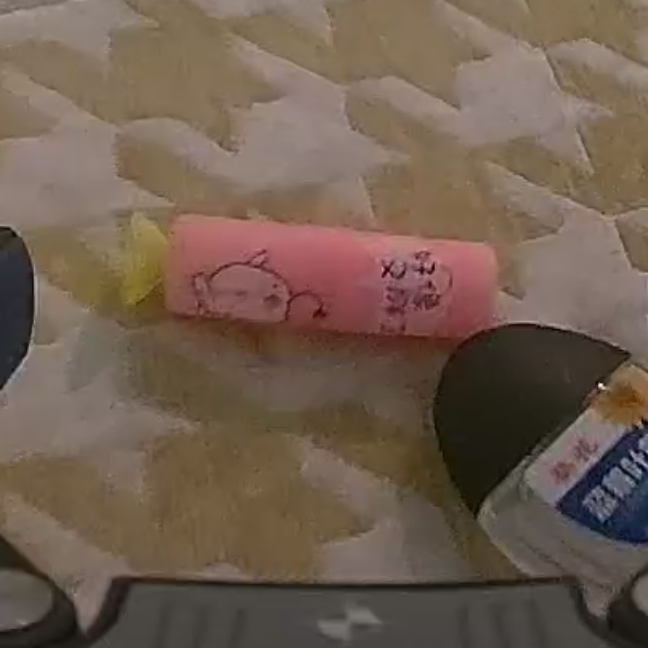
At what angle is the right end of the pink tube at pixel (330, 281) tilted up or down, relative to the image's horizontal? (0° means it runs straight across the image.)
Down by 5 deg.
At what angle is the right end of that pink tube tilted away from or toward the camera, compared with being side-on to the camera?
Away from the camera by 1 deg.
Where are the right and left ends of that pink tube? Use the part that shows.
(496, 294) and (165, 263)
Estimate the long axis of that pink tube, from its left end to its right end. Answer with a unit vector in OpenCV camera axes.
(1.00, 0.09, 0.02)
